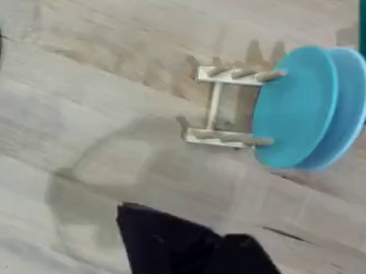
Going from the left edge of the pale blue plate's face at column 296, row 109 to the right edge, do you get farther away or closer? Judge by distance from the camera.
closer
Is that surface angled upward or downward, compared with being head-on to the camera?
up
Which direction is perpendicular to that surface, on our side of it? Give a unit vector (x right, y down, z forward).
[-0.93, -0.14, -0.35]
